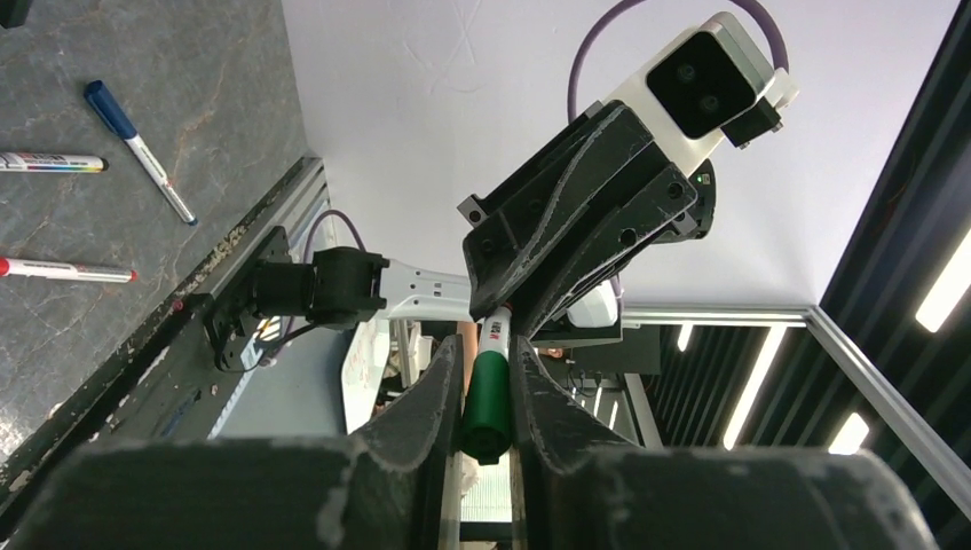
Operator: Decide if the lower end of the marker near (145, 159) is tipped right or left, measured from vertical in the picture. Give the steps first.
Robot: Ends: lower (193, 225); upper (90, 82)
Result: right
